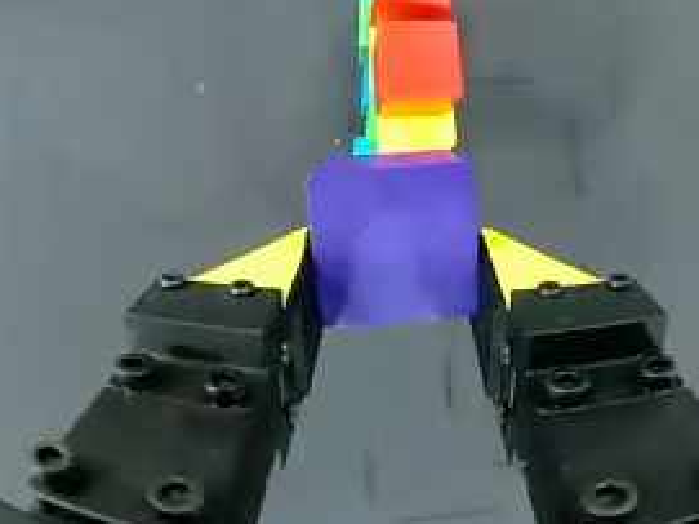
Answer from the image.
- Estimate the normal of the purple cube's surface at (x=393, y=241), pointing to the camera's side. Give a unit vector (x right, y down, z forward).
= x=0.00, y=0.29, z=-0.96
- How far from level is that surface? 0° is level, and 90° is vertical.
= 15°.
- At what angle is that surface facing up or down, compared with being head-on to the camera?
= Down by 15°.
